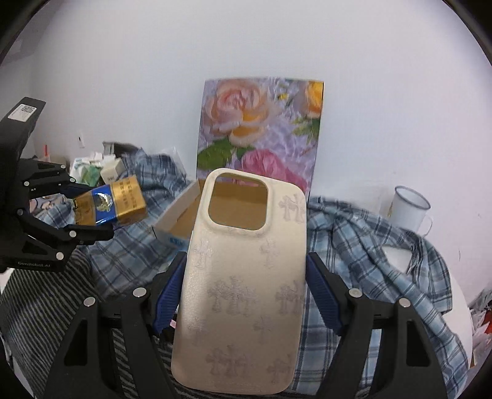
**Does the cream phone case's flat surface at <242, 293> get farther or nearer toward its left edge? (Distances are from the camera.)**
nearer

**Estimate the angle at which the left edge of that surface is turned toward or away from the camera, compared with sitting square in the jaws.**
toward by 9°

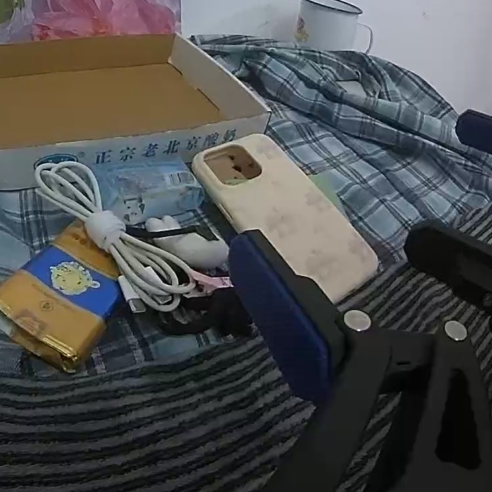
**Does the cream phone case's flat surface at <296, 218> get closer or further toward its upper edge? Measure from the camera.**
further

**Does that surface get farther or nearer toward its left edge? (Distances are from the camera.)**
nearer

